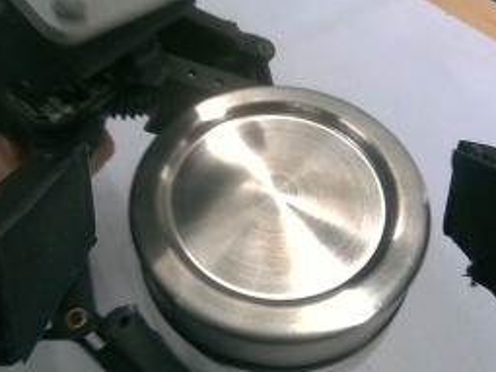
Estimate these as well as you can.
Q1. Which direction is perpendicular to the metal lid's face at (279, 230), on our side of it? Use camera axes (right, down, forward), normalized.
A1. (0.04, -0.52, -0.85)

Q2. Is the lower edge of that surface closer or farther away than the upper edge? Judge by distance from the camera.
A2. Closer

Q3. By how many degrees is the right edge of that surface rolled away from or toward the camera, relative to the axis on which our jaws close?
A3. 0 degrees

